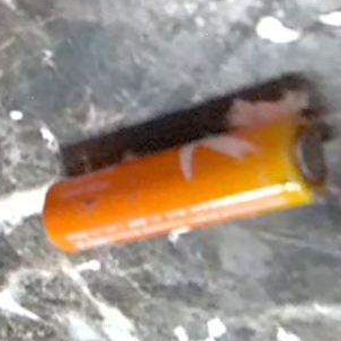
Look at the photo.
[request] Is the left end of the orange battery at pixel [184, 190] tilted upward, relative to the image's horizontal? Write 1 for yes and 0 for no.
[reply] 0
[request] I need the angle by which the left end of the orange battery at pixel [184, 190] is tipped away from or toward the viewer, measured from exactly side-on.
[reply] 27 degrees away from the viewer
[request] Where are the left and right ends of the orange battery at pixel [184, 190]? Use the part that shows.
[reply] [45, 226] and [327, 153]
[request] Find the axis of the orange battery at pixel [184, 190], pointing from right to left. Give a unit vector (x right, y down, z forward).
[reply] [-0.87, 0.23, 0.44]
